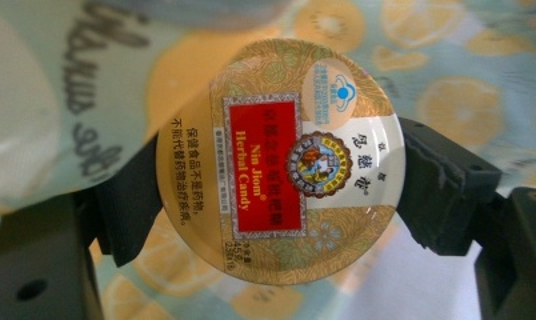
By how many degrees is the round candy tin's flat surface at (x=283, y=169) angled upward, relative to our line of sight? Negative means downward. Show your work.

Normal (right, down, forward): x=0.00, y=0.06, z=-1.00
Result: -5

